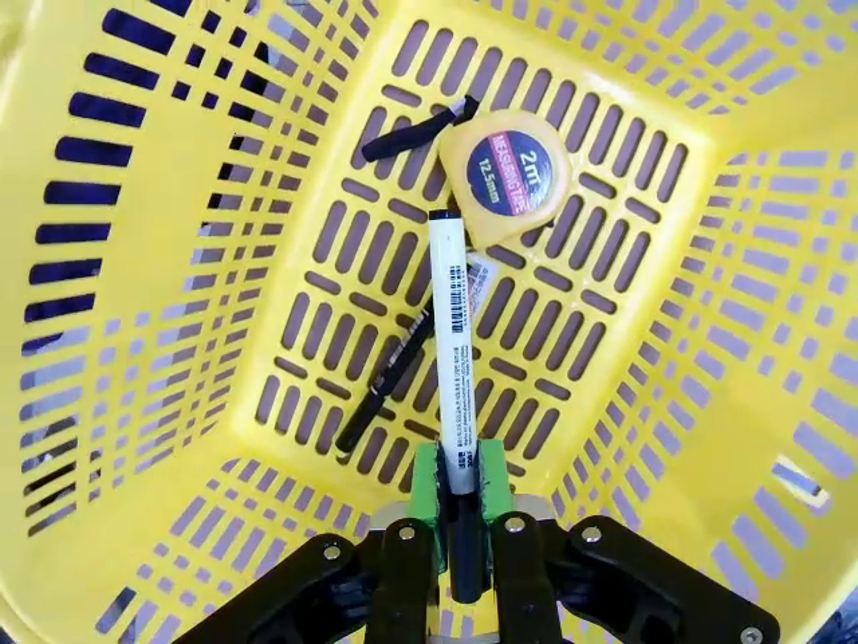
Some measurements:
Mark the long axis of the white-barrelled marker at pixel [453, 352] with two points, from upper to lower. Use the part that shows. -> [444, 210] and [461, 494]
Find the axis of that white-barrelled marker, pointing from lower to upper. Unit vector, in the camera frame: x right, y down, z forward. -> (-0.07, -0.98, -0.18)
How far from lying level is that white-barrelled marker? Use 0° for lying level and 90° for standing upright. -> 2°
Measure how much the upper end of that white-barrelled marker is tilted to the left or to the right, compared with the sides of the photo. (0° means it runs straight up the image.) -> 4° to the left
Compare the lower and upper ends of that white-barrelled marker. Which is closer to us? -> the upper end
